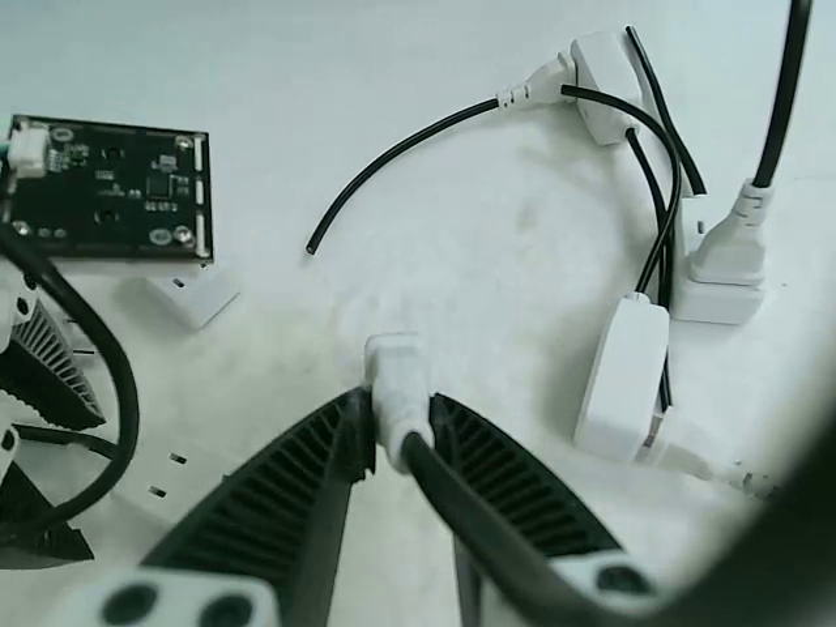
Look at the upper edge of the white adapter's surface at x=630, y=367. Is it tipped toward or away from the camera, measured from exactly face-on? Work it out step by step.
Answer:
Normal (right, down, forward): x=-0.11, y=-0.47, z=-0.87
Result: away from the camera
